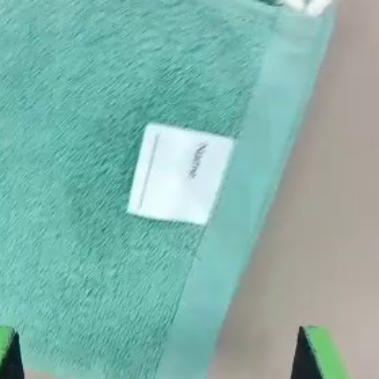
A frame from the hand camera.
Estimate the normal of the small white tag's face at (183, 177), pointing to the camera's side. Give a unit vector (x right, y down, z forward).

x=0.06, y=0.33, z=-0.94

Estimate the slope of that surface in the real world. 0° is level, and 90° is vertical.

3°.

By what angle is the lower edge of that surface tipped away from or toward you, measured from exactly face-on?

18° away.

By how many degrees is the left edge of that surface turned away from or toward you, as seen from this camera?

3° toward.

